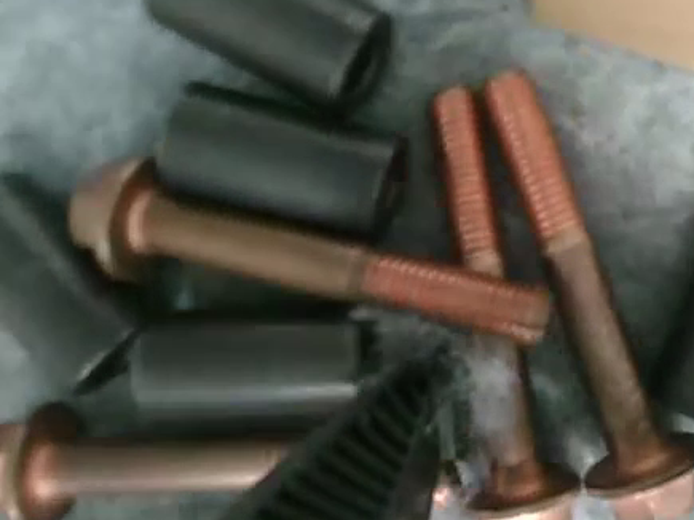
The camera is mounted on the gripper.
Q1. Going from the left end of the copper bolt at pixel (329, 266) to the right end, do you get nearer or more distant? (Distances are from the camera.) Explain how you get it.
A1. Ends: right (549, 315); left (69, 209)
Axis, left to right (right, down, forward): (0.94, 0.22, -0.26)
Result: Nearer.

